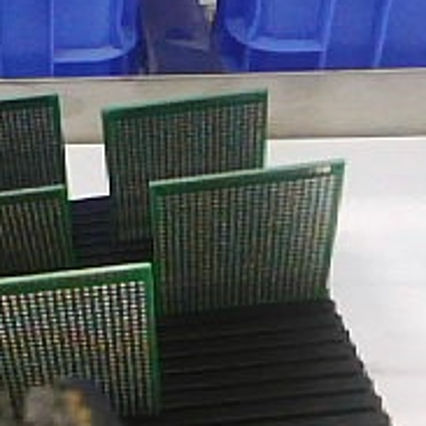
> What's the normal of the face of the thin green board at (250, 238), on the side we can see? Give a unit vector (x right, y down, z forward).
x=0.18, y=0.77, z=-0.61
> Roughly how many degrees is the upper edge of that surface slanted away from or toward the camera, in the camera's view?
53 deg toward.
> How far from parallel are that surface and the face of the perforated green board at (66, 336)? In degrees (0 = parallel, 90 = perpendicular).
5 deg.
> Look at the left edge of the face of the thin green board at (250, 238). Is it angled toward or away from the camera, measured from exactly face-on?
Toward.
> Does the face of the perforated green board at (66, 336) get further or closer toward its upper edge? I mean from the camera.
Closer.
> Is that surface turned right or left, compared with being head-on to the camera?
Right.
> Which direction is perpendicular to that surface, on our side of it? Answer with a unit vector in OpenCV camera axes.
x=0.19, y=0.71, z=-0.67
